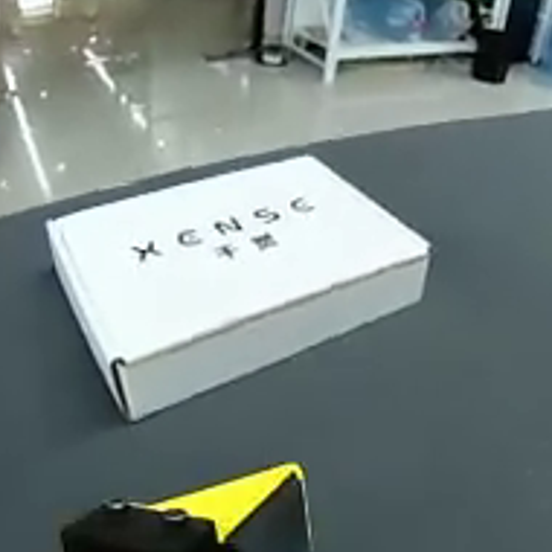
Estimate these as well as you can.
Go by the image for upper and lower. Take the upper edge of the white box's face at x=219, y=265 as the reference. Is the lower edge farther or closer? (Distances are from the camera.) closer
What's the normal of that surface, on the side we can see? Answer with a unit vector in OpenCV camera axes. (0.01, -0.80, -0.59)
